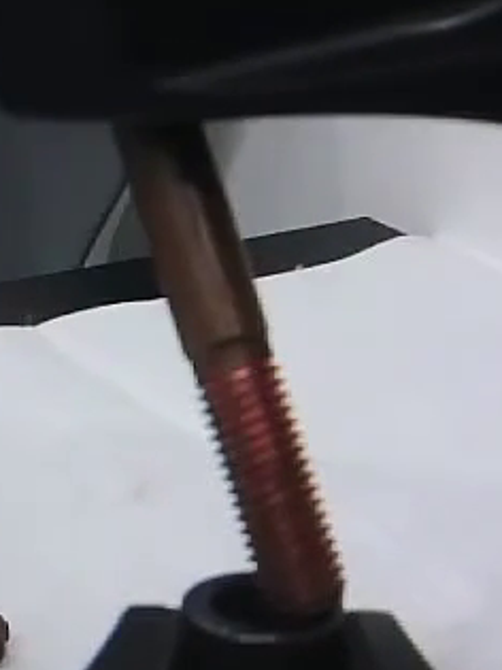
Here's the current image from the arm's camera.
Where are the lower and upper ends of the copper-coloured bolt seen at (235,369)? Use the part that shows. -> (311,617) and (157,115)
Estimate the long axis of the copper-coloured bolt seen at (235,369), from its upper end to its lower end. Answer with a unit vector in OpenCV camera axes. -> x=0.29, y=0.96, z=-0.01
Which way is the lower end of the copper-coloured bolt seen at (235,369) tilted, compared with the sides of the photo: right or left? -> Right.
